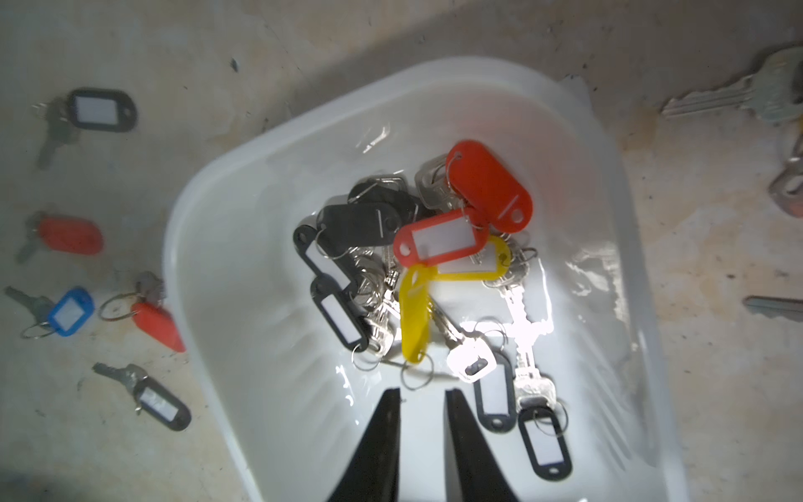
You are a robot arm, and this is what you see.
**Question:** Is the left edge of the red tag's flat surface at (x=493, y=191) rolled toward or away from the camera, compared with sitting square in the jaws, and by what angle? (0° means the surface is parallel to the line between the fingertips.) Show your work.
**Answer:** Normal (right, down, forward): x=-0.14, y=0.11, z=-0.98
Line between the fingertips: x=1.00, y=0.01, z=-0.03
Result: 6 degrees away from the camera

